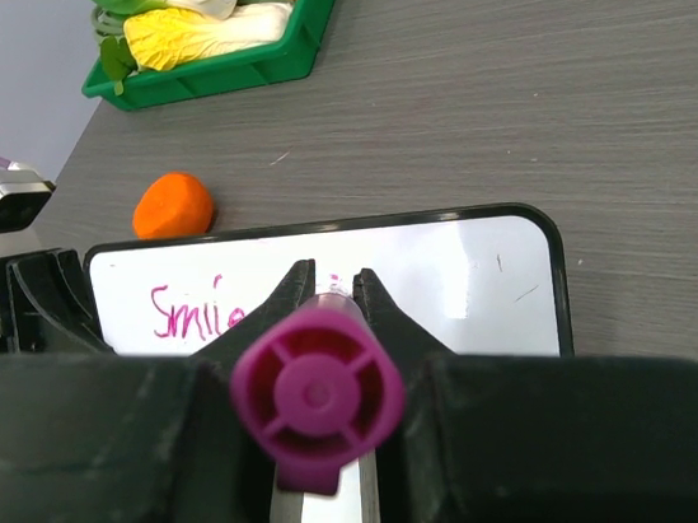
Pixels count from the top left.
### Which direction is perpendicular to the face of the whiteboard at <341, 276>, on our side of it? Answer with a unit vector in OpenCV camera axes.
(-0.40, 0.24, -0.88)

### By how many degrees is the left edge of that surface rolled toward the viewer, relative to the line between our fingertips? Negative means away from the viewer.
-24

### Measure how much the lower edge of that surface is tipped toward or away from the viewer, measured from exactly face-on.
away by 17 deg

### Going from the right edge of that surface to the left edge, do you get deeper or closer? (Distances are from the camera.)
deeper

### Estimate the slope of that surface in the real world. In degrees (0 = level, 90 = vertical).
36 deg

